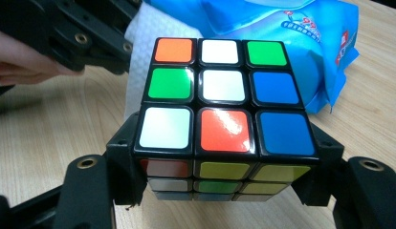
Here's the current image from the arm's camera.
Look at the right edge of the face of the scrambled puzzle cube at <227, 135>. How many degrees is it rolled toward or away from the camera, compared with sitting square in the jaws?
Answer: 0°
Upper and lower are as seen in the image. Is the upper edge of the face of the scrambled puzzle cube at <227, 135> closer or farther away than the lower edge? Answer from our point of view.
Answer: Farther away
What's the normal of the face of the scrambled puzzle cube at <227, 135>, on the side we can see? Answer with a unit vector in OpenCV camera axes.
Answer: [0.03, -0.56, -0.83]
